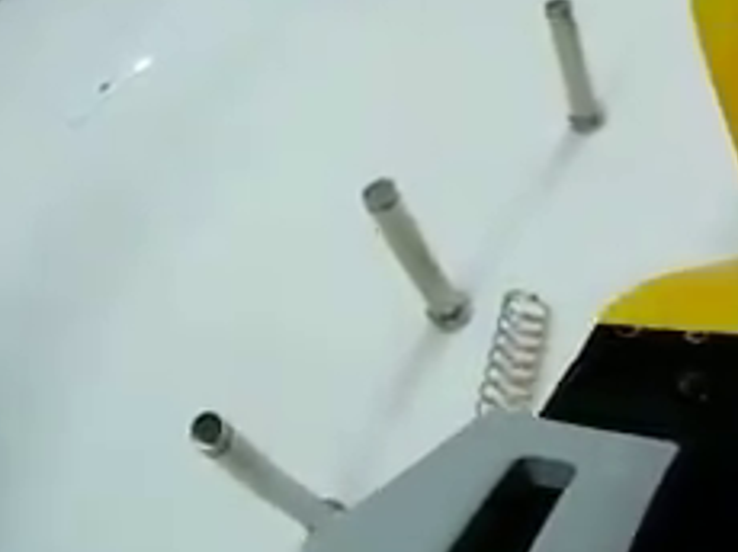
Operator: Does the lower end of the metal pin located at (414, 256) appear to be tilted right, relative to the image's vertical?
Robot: Yes.
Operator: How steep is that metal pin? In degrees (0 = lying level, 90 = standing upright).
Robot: 89°.
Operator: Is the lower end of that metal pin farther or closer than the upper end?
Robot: Farther.
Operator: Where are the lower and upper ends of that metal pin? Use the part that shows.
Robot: (461, 326) and (372, 183)
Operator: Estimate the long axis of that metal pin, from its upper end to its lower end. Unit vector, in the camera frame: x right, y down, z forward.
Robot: [0.43, 0.61, 0.67]
